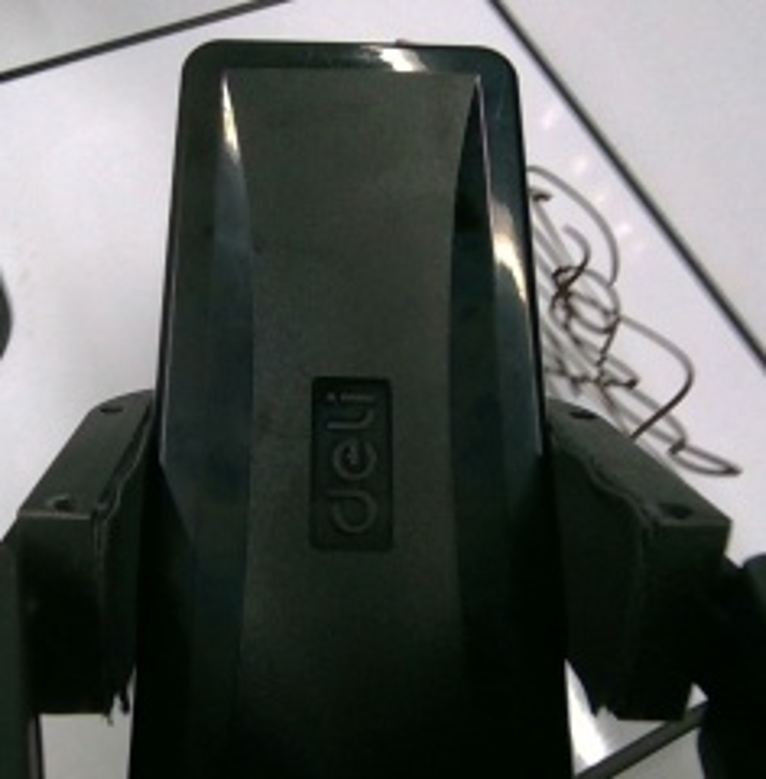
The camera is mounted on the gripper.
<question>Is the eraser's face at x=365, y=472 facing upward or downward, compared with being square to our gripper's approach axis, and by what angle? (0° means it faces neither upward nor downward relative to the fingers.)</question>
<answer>28° upward</answer>
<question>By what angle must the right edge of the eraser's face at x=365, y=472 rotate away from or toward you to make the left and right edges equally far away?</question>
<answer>Turn it 7° toward me</answer>
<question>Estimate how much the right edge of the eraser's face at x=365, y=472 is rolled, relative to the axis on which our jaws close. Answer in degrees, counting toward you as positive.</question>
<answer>1</answer>
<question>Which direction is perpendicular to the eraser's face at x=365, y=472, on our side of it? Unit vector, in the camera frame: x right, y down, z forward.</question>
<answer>x=0.14, y=-0.18, z=-0.97</answer>
